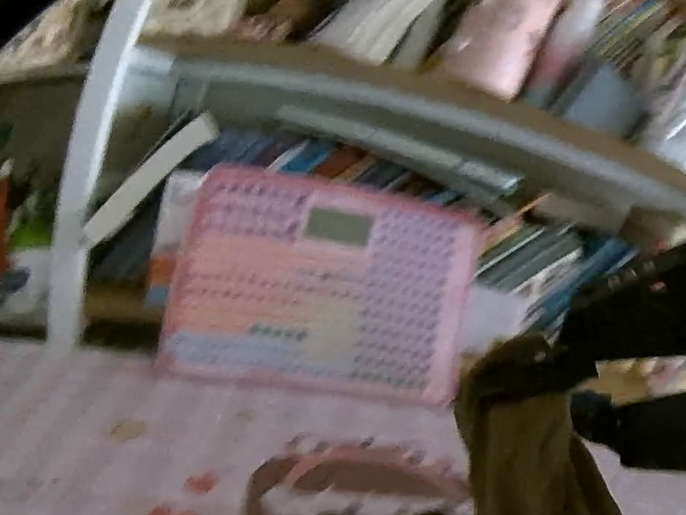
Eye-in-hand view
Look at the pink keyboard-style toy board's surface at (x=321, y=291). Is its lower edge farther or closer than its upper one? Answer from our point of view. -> closer
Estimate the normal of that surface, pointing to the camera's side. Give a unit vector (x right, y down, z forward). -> [0.13, -0.27, -0.95]
